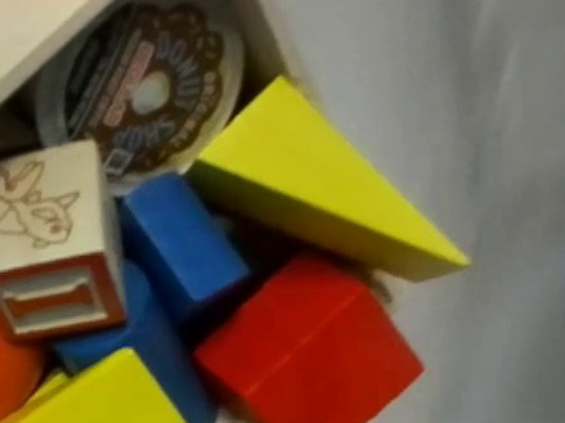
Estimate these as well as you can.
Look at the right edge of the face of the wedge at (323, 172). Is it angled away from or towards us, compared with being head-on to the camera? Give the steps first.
Normal (right, down, forward): x=0.23, y=-0.16, z=-0.96
Result: Away
